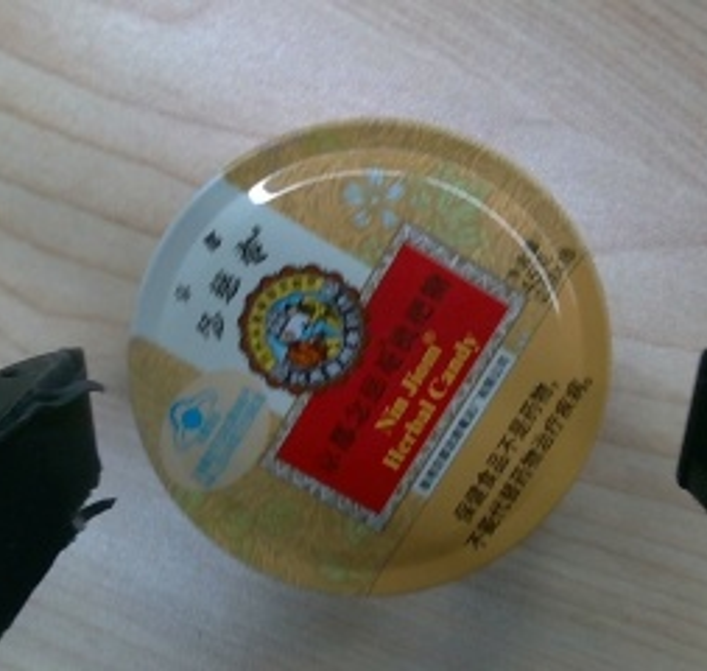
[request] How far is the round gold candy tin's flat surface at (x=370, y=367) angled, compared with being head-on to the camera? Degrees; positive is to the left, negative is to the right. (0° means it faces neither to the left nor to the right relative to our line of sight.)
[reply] -6
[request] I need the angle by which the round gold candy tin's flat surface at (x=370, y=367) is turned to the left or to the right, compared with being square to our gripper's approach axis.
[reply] To the right by 2 degrees.
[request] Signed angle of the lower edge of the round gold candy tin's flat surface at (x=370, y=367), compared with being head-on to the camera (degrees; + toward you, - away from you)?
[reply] -11
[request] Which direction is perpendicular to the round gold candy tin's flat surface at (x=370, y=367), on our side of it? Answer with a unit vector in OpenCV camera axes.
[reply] x=0.07, y=0.14, z=-0.99
